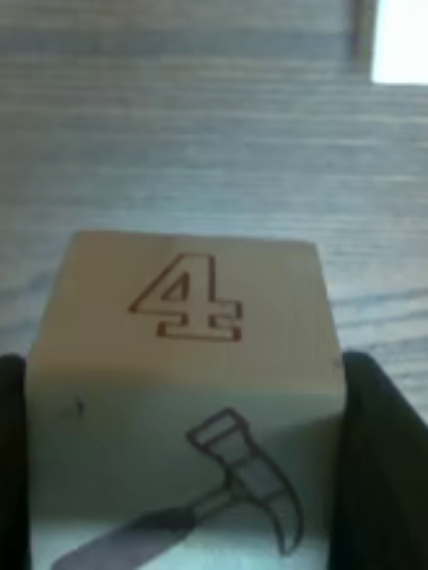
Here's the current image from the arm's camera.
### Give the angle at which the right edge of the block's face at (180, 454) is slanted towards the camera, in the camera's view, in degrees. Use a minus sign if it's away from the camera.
0

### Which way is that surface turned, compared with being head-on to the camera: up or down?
Down.

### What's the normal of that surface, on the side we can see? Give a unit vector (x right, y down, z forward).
(0.03, 0.43, -0.90)

